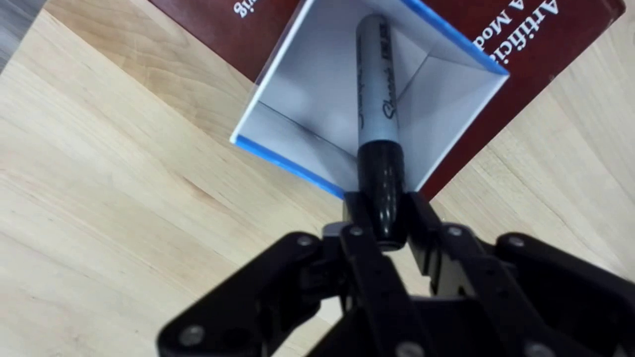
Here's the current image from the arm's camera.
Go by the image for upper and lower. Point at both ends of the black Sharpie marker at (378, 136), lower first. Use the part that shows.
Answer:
(387, 250) and (369, 15)
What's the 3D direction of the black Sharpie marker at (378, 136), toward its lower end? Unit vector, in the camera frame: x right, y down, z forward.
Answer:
(-0.01, 0.90, -0.44)
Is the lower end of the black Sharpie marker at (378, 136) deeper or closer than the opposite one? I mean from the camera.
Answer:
Closer
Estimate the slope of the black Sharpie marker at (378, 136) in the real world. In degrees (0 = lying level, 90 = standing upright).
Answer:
49°
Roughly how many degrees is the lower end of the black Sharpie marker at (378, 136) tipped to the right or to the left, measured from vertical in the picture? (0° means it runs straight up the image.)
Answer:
To the right by 4°
